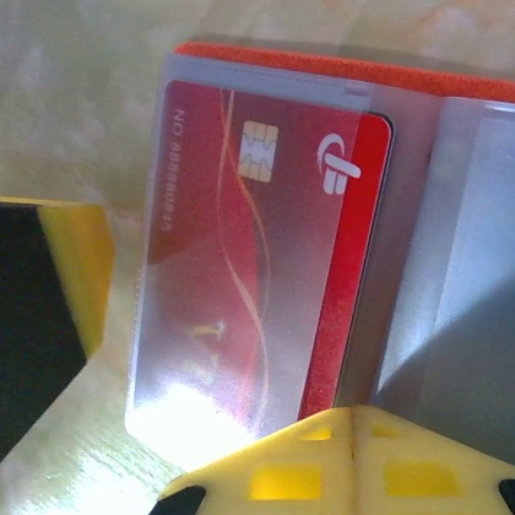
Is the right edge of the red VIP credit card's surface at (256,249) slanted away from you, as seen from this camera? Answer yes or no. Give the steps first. Normal (right, down, forward): x=-0.61, y=0.14, z=-0.78
Result: no
